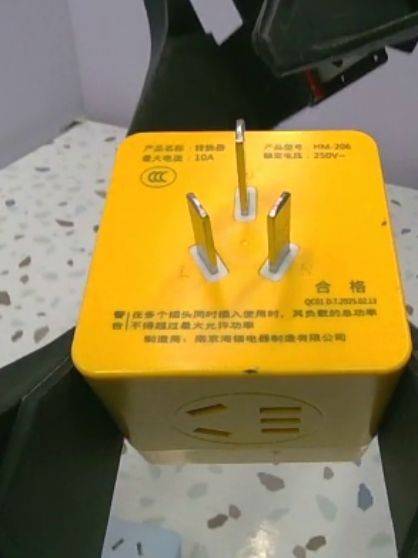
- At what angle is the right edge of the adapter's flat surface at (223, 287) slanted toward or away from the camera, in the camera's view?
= toward by 6 degrees
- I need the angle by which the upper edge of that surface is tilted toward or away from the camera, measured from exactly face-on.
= away by 31 degrees
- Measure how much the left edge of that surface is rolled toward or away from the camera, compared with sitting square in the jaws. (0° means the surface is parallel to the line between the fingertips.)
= away by 1 degree
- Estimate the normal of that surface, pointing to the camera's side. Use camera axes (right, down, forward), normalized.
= x=-0.10, y=-0.53, z=-0.84
